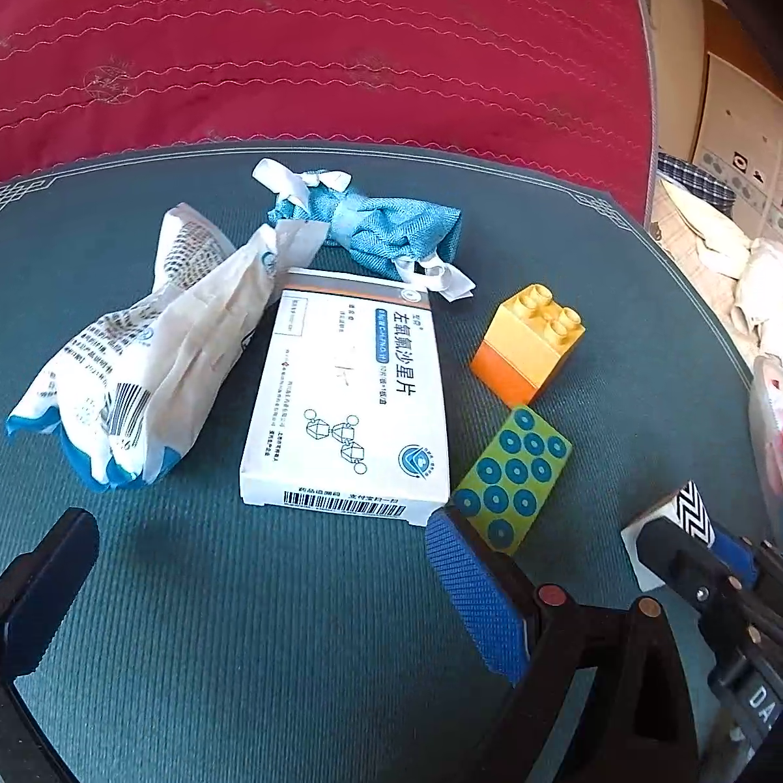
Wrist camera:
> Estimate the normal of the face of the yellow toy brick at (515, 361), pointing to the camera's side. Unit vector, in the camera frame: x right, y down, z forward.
x=-0.67, y=0.44, z=-0.60
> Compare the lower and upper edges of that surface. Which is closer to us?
The upper edge.
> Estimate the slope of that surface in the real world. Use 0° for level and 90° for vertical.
88 deg.
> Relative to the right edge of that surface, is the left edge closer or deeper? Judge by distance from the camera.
Deeper.
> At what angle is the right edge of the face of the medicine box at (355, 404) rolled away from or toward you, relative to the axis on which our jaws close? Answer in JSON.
{"direction": "toward", "degrees": 2}
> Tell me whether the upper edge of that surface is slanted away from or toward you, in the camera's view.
Away.
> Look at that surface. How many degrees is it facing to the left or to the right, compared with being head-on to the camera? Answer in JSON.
{"direction": "right", "degrees": 11}
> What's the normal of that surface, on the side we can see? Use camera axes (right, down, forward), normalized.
x=0.23, y=-0.59, z=-0.77
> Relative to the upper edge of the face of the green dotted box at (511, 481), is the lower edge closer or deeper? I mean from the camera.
Closer.
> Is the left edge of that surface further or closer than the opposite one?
Closer.
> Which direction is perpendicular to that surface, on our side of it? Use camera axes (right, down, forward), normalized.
x=0.23, y=-0.58, z=-0.78
